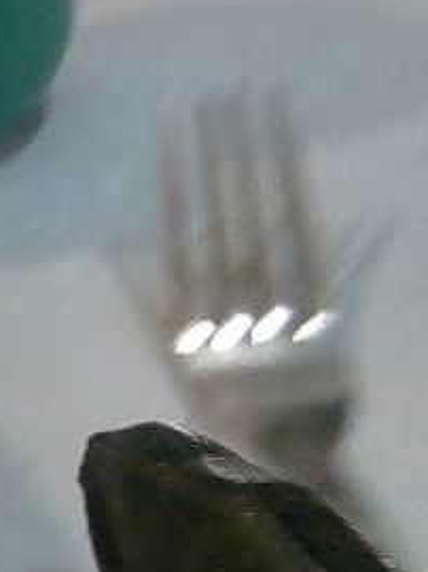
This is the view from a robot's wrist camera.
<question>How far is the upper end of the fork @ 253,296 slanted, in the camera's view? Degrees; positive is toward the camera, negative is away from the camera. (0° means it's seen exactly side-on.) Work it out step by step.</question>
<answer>Ends: upper 221,93; lower 284,497
Axis, lower to upper (right, down, forward): [-0.08, -0.63, 0.77]
Result: -52</answer>
